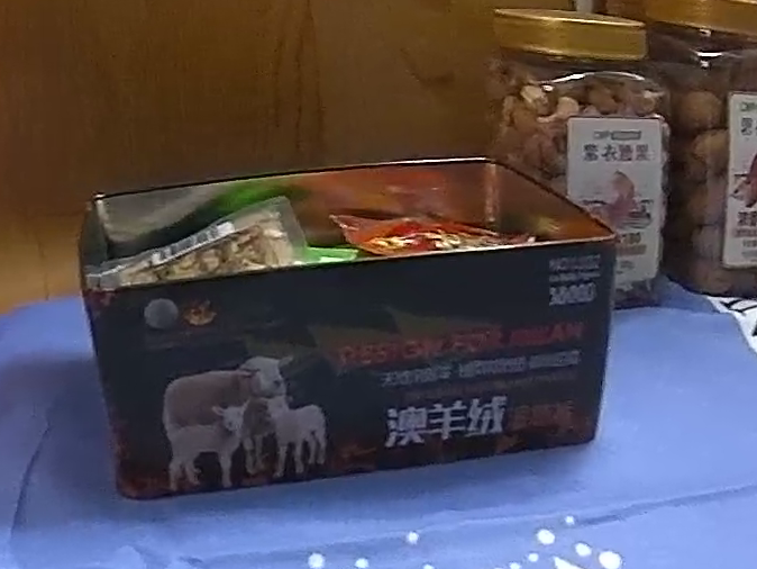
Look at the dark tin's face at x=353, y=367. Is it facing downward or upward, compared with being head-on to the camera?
Down.
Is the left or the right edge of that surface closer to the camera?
Left.
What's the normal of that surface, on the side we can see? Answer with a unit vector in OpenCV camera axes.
x=0.30, y=0.35, z=-0.89
